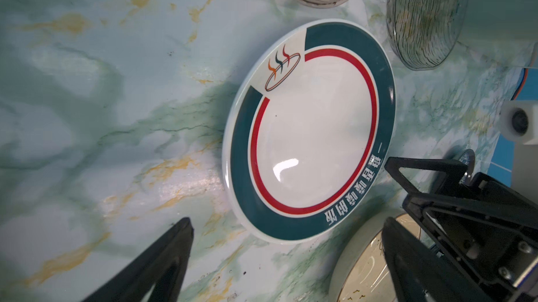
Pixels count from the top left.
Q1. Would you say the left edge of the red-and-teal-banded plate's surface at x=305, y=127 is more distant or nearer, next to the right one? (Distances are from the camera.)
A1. Nearer.

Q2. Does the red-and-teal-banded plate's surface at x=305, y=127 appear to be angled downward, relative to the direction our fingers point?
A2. Nope.

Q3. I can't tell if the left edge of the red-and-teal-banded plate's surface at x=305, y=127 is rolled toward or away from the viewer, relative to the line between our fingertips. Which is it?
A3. Toward the viewer.

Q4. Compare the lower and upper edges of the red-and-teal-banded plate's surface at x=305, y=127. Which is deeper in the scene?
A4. The lower edge.

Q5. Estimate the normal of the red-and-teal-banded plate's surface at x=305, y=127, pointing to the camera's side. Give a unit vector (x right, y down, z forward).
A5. [0.46, 0.38, -0.80]

